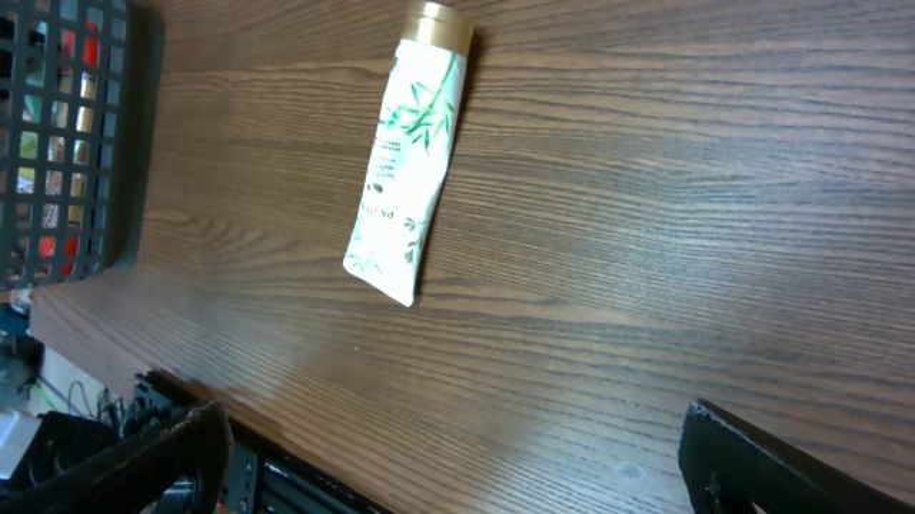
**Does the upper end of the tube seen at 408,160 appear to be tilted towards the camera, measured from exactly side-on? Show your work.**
Ends: upper 443,6; lower 377,300
Axis, lower to upper (right, down, forward): [0.25, -0.92, -0.31]
Result: Yes.

